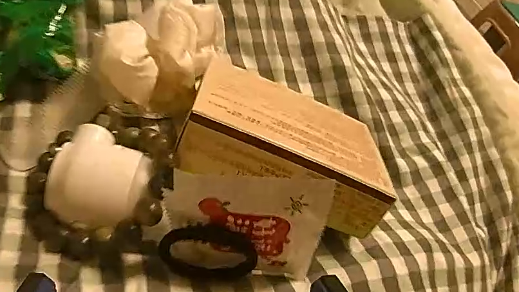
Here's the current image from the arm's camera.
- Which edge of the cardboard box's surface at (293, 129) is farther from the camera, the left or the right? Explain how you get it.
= Normal (right, down, forward): x=0.42, y=-0.78, z=-0.47
Result: the right edge
